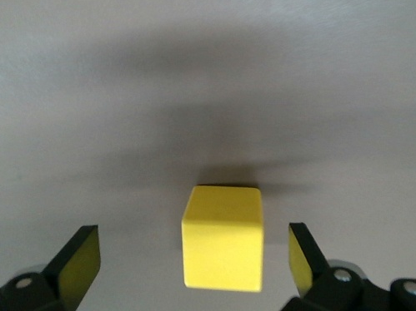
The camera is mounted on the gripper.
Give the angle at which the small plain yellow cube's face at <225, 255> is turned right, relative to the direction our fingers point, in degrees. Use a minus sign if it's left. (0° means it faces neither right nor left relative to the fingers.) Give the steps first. Normal (right, down, forward): x=-0.13, y=0.38, z=-0.92
Fingers: x=0.01, y=-0.25, z=0.97
Result: -7
